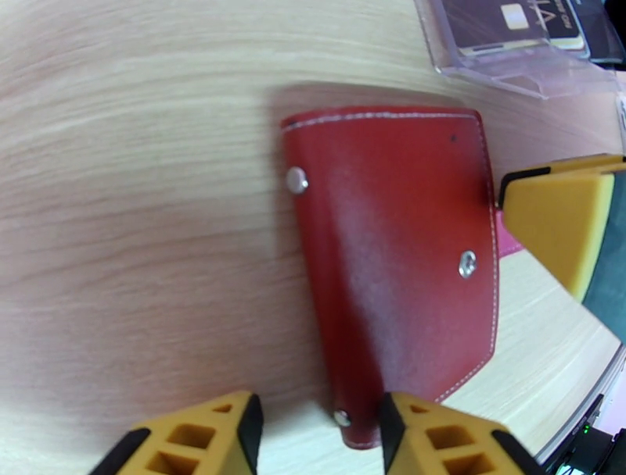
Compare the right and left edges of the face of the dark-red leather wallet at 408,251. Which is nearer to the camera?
the left edge
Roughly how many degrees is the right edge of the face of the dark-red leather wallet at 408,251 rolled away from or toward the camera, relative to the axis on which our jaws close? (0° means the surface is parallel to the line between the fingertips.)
away from the camera by 25°
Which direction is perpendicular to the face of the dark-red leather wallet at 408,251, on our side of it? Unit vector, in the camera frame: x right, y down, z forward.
x=0.42, y=0.06, z=-0.91
